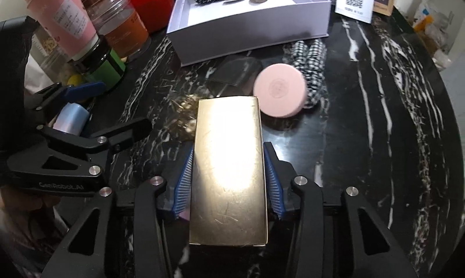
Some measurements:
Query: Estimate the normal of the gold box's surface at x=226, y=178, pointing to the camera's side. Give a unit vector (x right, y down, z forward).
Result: x=-0.09, y=-0.35, z=-0.93
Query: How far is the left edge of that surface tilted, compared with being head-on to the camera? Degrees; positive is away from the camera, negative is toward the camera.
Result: 7
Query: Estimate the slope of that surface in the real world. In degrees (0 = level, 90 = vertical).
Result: 6 degrees
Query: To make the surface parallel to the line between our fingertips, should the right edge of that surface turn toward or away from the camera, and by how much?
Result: turn it away from the camera by 6 degrees
